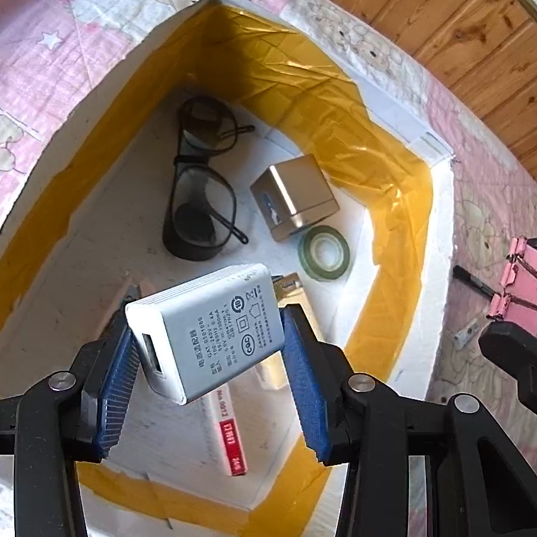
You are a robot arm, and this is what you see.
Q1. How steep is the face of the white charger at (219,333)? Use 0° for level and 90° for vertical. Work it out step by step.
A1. Normal (right, down, forward): [0.70, -0.10, -0.71]
Up: [0.42, -0.21, -0.88]
Result: 20°

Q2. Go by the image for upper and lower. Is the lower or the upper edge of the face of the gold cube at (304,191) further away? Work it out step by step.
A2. Normal (right, down, forward): [0.39, -0.18, -0.90]
Result: upper

